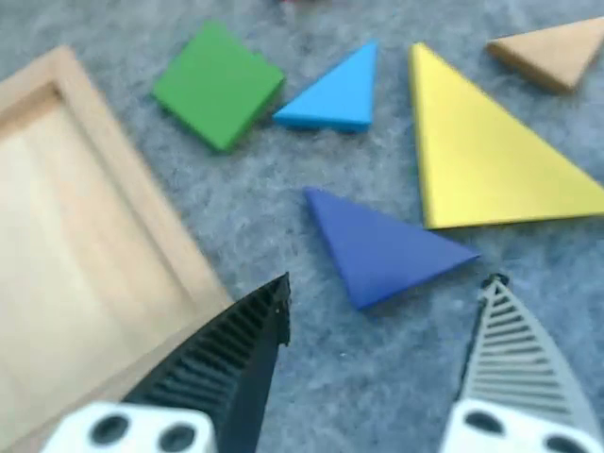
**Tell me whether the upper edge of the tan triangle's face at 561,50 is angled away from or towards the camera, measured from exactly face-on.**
Away

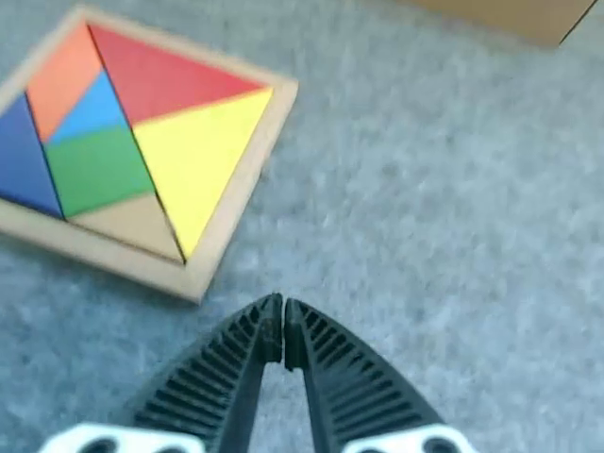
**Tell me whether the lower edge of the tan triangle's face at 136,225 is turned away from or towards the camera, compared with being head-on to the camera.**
Towards

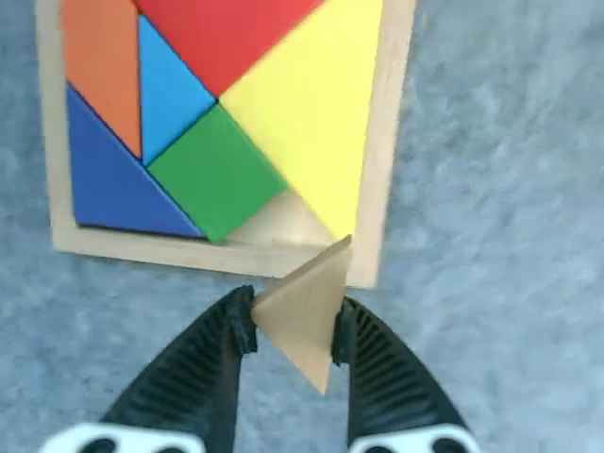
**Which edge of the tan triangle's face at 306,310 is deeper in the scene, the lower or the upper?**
Lower

